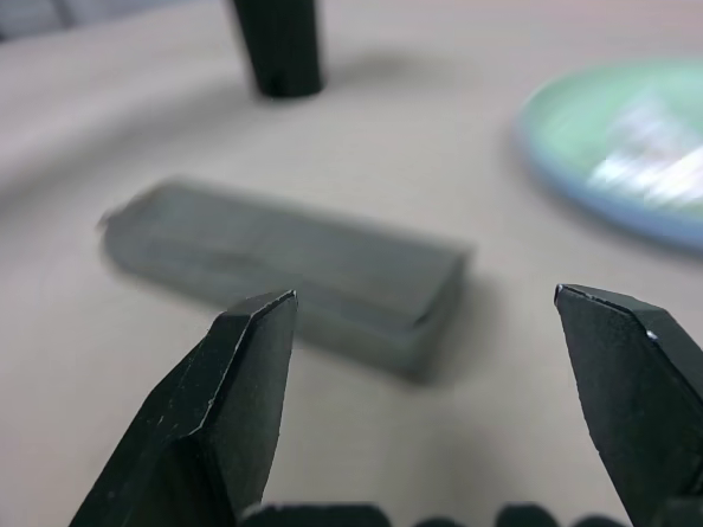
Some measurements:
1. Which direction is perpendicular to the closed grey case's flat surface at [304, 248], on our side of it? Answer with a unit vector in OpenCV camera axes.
[-0.11, -0.77, -0.62]
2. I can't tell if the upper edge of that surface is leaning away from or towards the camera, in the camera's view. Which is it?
away
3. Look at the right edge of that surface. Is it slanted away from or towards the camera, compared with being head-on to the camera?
towards
